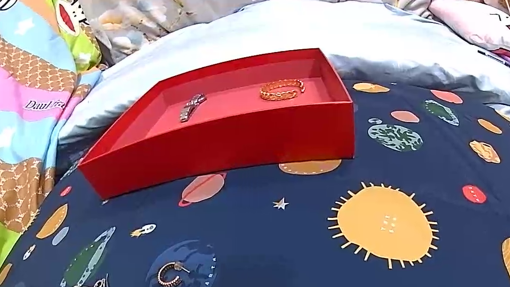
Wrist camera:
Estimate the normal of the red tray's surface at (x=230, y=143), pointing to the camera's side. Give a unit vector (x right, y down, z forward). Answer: (-0.08, 0.52, -0.85)
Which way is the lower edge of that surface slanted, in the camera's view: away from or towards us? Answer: away
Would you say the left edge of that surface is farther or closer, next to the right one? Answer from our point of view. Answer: farther
